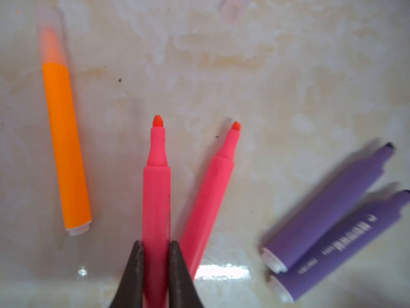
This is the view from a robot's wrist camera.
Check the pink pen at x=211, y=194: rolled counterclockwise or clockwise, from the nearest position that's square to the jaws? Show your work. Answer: Ends: upper x=237, y=122; lower x=182, y=272
Axis, lower to upper (right, down, forward): [0.36, -0.91, 0.20]
Fingers: [-0.26, -0.46, 0.85]
Result: Clockwise.
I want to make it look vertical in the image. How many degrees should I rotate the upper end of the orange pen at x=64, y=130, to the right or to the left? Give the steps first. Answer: Ends: upper x=45, y=6; lower x=79, y=234
Result: Turn it to the right by 9°.
